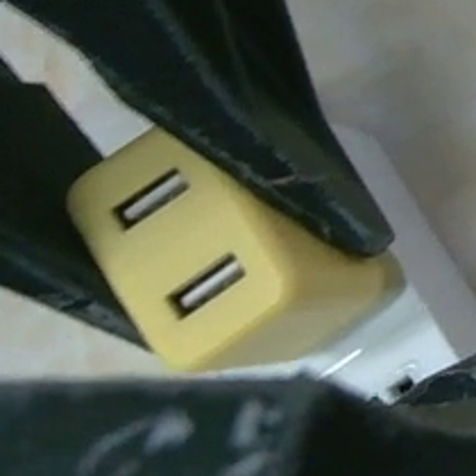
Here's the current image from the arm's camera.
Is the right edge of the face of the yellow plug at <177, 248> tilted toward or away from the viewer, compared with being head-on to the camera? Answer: Toward the viewer.
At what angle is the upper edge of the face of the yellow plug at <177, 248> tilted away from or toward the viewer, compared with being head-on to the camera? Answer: 3° away from the viewer.
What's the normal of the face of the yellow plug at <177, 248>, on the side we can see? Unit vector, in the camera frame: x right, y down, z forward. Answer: (-0.50, -0.05, -0.86)
